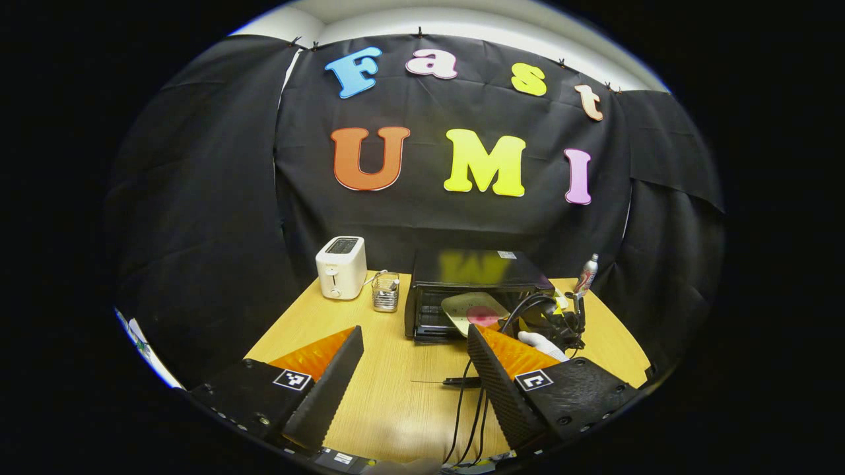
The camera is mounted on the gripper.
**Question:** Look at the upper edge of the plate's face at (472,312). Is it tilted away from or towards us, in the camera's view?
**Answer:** Away.

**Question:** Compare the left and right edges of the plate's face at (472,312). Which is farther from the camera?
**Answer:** Right.

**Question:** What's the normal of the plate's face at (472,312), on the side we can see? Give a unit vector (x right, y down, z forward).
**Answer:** (0.07, -0.94, -0.35)

